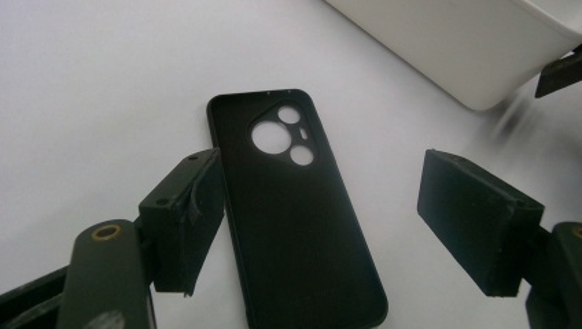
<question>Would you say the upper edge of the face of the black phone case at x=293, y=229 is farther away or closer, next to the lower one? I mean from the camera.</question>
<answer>Farther away.</answer>
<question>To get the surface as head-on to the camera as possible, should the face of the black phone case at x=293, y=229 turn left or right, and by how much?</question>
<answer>Turn it left by 13°.</answer>
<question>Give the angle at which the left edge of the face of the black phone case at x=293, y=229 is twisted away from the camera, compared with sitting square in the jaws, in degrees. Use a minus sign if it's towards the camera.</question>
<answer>-12</answer>
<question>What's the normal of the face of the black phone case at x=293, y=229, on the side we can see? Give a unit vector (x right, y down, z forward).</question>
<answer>(0.20, -0.48, -0.85)</answer>
